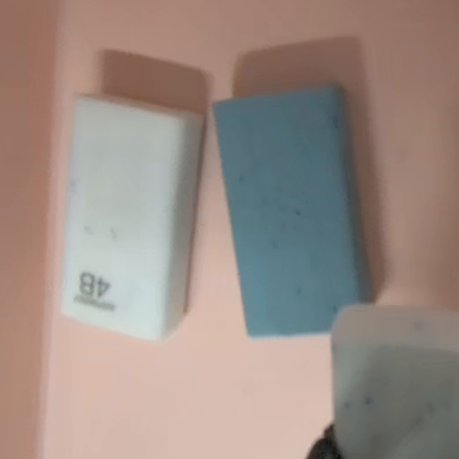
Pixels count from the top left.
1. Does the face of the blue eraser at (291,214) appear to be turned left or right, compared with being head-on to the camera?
Left.
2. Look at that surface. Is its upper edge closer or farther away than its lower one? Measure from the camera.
Closer.
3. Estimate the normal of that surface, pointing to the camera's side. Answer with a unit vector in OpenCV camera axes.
x=-0.43, y=0.27, z=-0.86
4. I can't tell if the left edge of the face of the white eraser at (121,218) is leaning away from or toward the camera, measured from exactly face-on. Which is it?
Away.
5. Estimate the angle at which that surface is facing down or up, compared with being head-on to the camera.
18 degrees down.
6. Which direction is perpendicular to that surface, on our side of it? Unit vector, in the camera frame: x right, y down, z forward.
x=-0.38, y=0.29, z=-0.88
